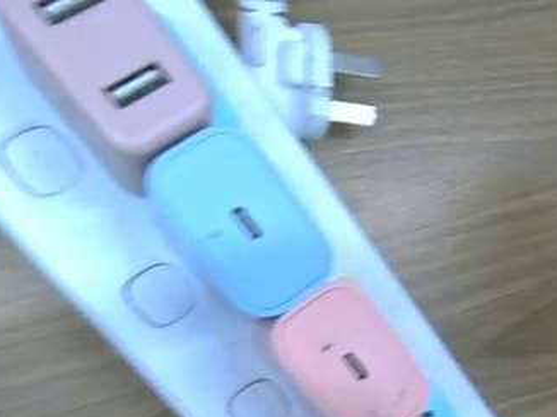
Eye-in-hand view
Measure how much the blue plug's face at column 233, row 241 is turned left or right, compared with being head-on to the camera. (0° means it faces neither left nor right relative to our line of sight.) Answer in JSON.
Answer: {"direction": "right", "degrees": 5}
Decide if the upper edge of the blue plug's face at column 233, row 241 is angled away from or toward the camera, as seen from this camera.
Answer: Away
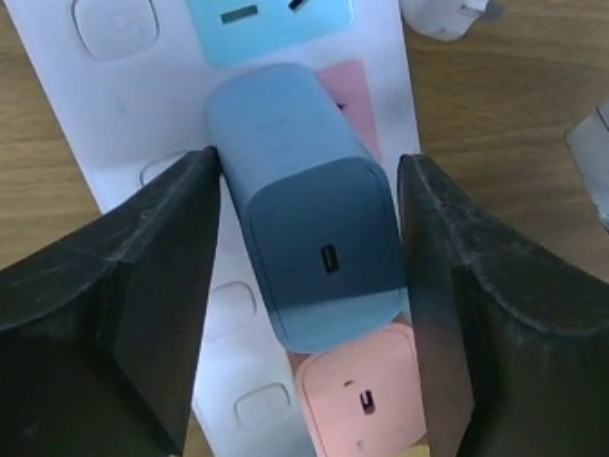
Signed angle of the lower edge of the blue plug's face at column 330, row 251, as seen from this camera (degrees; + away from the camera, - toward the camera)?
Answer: 32
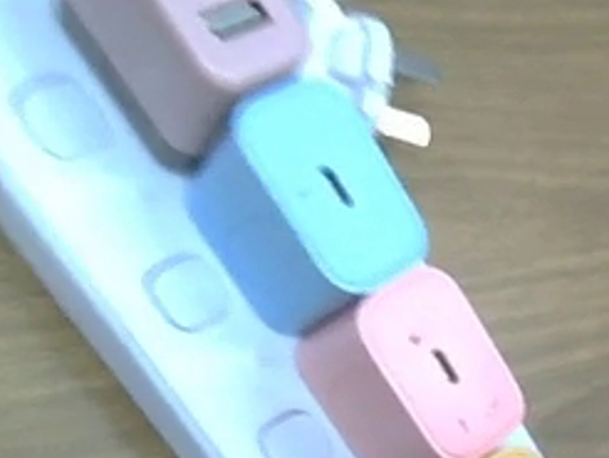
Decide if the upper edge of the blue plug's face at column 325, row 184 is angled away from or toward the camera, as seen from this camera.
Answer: Away
